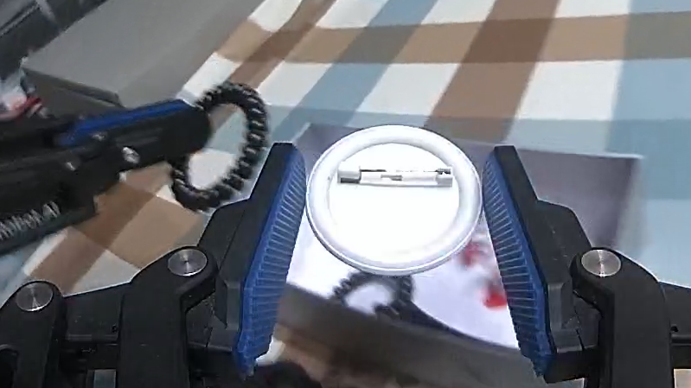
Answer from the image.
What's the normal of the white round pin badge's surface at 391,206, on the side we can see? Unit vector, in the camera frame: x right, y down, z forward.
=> [-0.08, -0.45, -0.89]
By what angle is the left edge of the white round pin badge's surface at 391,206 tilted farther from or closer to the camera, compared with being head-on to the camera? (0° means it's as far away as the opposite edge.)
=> 1 degree farther
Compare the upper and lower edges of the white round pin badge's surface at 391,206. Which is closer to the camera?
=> lower
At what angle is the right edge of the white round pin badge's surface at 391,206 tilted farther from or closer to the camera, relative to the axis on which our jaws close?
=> 0 degrees
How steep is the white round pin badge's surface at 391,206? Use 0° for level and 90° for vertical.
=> 25 degrees
